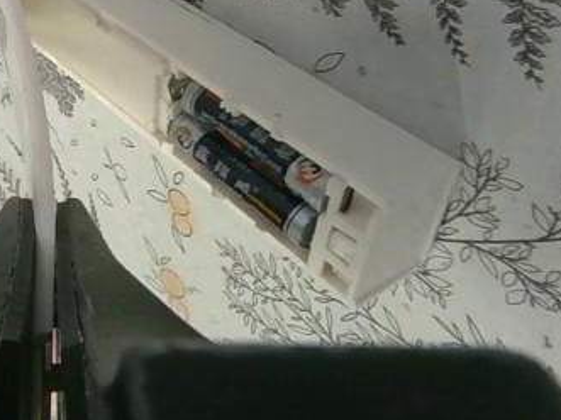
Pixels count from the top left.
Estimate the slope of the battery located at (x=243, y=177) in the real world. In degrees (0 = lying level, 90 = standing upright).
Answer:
1 deg
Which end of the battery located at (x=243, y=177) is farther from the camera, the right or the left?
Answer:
left
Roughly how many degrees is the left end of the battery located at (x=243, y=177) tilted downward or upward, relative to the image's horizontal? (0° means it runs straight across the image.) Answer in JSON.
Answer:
{"direction": "up", "degrees": 40}
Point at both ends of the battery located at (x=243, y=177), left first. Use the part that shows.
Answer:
(x=174, y=119) and (x=316, y=238)
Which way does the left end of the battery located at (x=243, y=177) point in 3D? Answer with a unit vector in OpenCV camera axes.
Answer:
[-0.68, -0.59, 0.44]
